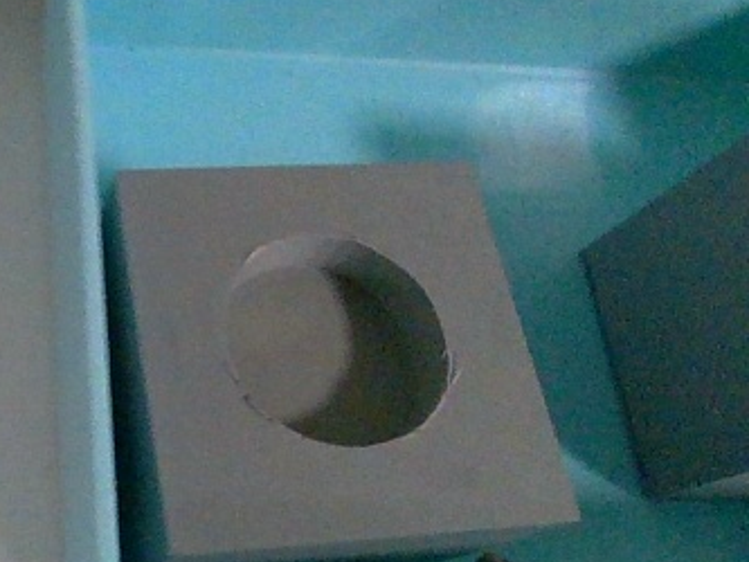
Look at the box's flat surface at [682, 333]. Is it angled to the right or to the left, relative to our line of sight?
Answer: Left
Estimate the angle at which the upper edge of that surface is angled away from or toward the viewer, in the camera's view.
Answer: 3° away
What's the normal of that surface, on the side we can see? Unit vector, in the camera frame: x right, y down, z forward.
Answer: [-0.90, -0.04, -0.44]
